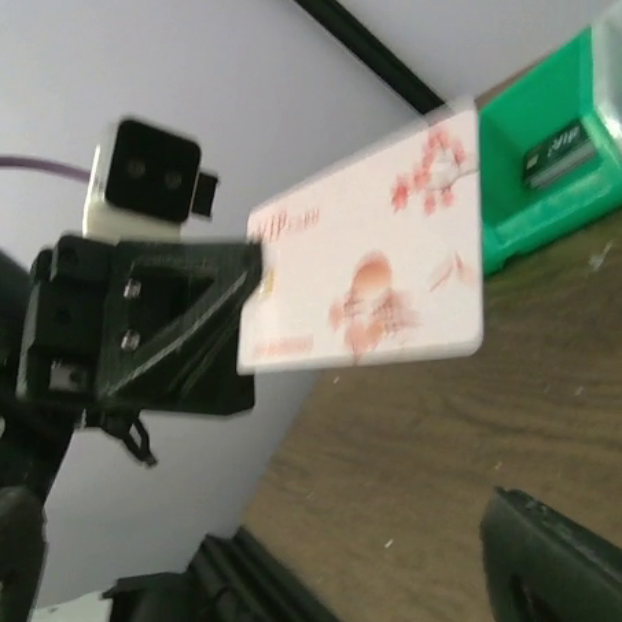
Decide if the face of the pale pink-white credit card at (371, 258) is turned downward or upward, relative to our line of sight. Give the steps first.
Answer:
Normal (right, down, forward): [-0.75, -0.21, -0.63]
Result: up
